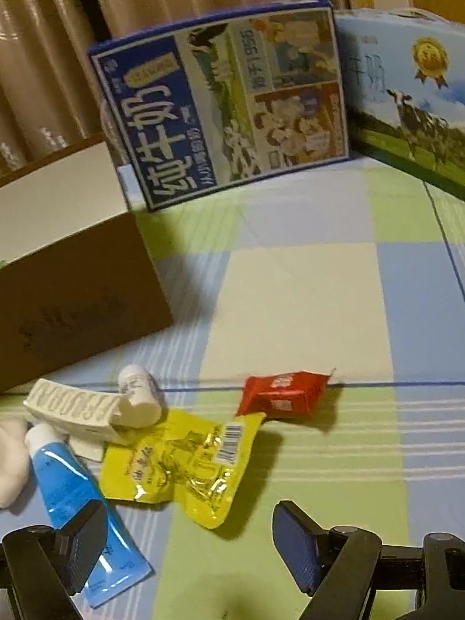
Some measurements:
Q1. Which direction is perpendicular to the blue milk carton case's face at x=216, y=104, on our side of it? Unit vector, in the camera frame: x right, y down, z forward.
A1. [0.25, 0.63, -0.73]

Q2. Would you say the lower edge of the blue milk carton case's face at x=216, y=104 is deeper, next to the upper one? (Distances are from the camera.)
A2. Yep.

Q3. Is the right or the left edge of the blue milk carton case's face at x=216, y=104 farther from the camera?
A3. The right edge.

